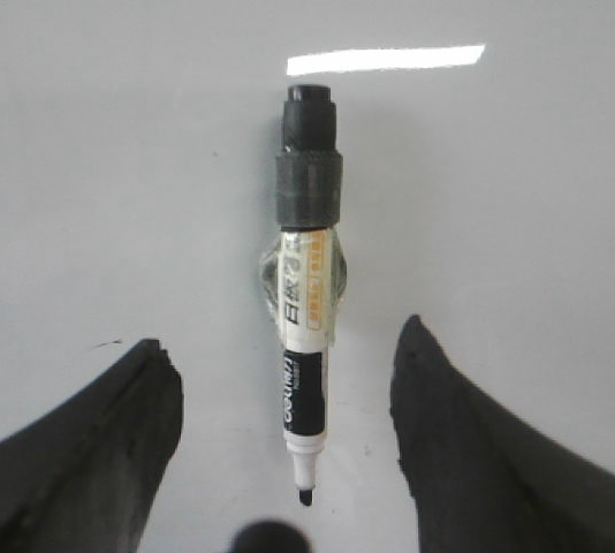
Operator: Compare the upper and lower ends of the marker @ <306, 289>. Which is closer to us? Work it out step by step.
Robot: Ends: upper <309, 85>; lower <303, 505>
Axis, lower to upper (right, down, forward): (0.02, -0.97, -0.26)
Result: upper
